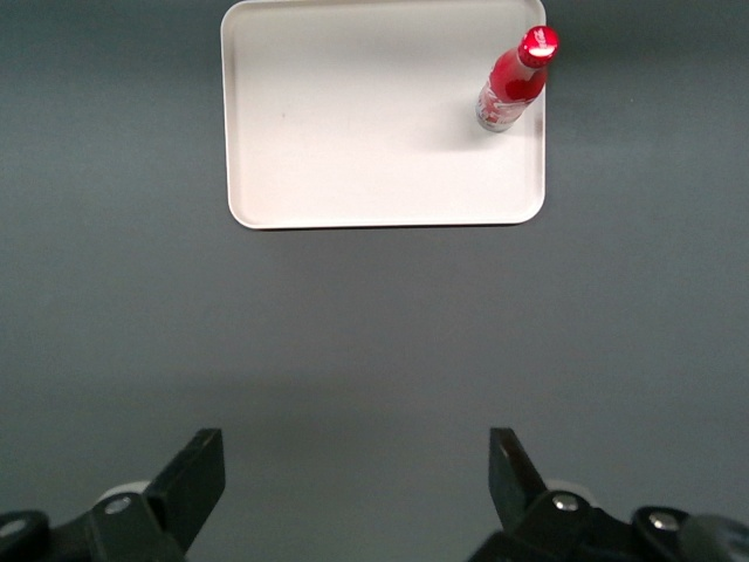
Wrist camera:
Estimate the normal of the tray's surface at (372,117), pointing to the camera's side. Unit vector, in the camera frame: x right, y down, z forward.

(-0.05, 0.09, -0.99)

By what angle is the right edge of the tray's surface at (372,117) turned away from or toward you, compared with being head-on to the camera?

Toward by 3°.

